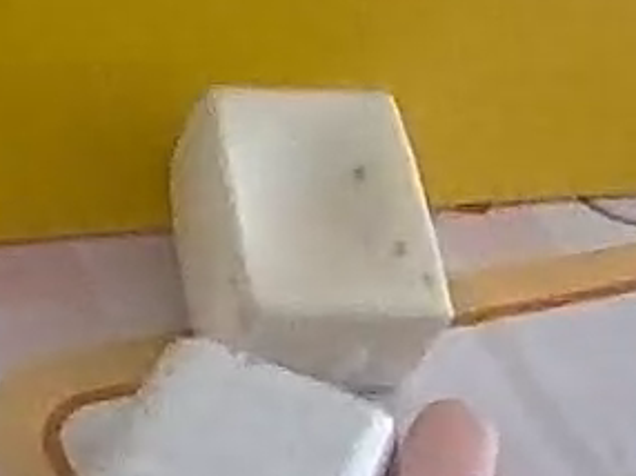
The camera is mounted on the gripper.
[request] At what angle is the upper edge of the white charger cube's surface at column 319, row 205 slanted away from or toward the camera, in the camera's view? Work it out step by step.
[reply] Normal (right, down, forward): x=0.33, y=-0.55, z=-0.76
Result: 37° away
